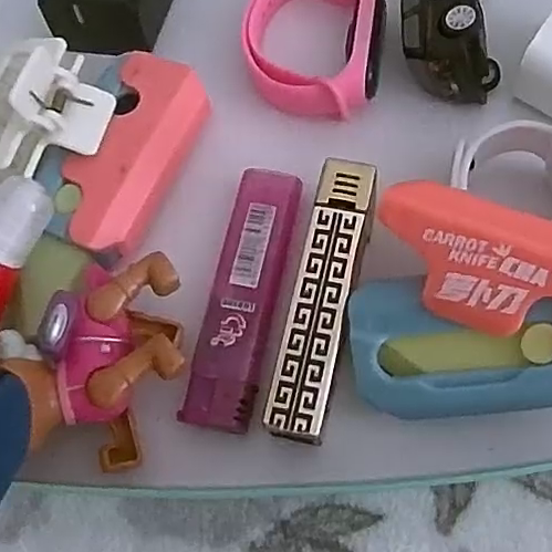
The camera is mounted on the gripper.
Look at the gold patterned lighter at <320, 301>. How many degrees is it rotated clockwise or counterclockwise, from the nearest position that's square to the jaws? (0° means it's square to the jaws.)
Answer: 17° clockwise.
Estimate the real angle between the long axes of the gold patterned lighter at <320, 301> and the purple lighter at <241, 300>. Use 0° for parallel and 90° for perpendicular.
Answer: 2°.
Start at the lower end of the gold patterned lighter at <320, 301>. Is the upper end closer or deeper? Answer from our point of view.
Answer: Deeper.
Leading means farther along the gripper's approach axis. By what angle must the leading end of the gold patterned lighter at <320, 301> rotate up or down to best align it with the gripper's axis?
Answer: Turn it 49° down.
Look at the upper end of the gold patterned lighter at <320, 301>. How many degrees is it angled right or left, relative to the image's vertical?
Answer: 13° right.
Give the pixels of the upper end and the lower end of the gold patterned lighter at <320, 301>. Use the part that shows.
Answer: <353, 160> and <286, 440>
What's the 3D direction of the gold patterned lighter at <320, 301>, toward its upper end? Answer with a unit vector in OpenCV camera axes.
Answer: [0.25, -0.93, 0.28]
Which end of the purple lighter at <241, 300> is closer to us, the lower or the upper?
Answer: Lower.
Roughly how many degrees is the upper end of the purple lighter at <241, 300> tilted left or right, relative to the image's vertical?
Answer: 13° right.
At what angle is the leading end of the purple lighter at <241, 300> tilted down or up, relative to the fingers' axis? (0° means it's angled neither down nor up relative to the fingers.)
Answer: 49° up.
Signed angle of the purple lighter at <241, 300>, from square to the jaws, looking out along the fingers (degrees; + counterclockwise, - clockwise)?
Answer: -15
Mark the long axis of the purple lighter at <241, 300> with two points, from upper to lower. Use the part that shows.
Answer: <273, 170> and <211, 431>
